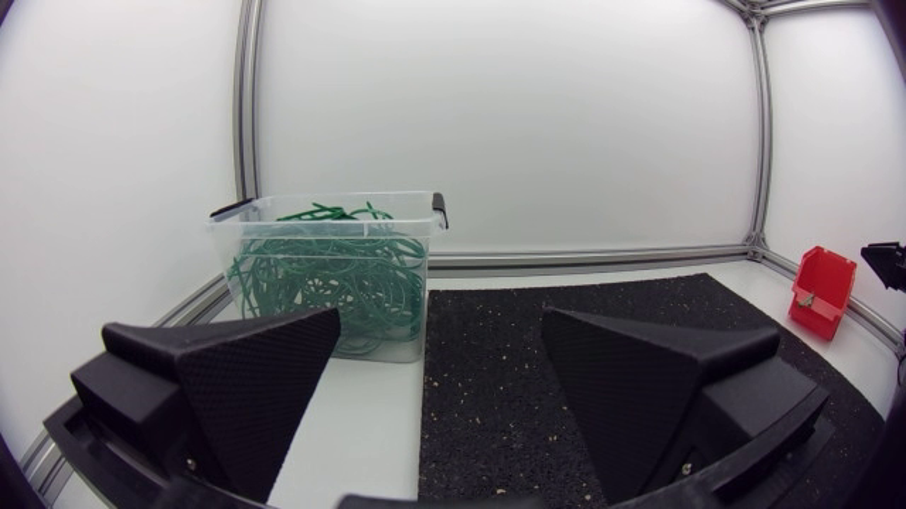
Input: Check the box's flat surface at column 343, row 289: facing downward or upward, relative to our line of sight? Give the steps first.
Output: Normal (right, down, forward): x=0.04, y=0.43, z=-0.90
Result: Downward
